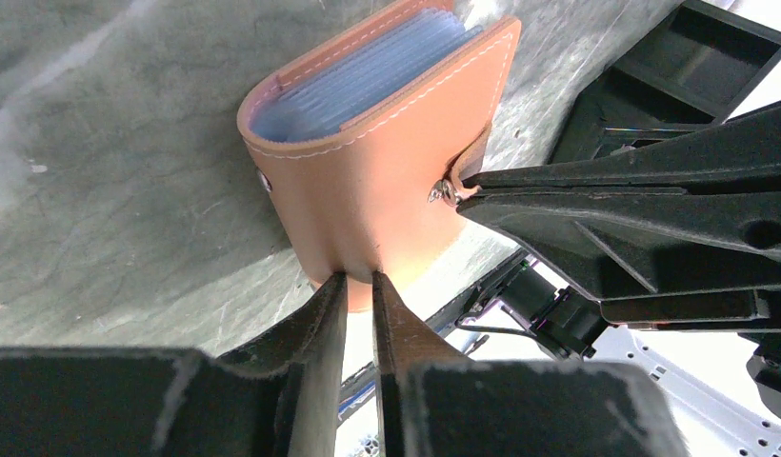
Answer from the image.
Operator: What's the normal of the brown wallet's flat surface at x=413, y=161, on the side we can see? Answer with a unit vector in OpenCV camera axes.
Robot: x=0.66, y=0.63, z=-0.40
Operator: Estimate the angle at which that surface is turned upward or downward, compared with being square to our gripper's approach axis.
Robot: Downward by 5°
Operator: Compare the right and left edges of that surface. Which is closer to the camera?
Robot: The left edge
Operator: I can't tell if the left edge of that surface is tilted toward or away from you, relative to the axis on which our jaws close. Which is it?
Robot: Toward me
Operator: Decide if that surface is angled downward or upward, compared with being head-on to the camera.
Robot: Downward
